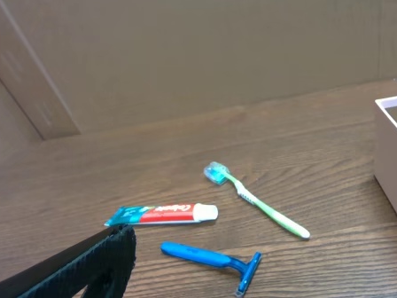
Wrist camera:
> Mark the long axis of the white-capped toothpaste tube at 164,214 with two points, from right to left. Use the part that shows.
217,212 and 105,217
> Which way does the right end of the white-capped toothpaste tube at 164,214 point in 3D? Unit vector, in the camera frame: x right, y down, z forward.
x=0.87, y=-0.10, z=-0.48
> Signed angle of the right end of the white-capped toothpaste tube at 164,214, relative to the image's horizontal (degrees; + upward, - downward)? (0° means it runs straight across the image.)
2
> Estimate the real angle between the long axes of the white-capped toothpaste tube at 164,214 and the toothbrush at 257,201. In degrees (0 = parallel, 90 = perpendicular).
41°
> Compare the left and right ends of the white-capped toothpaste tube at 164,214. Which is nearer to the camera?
right
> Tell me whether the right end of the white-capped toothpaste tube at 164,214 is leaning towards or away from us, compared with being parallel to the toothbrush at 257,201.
away
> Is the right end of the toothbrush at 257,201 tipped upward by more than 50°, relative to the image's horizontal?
no
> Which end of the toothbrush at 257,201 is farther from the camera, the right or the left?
left
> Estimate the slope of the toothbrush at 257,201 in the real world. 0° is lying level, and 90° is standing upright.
0°
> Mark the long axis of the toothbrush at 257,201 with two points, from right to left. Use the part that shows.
308,239 and 208,164
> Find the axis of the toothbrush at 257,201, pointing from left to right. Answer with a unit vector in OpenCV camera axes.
x=0.44, y=0.32, z=-0.84
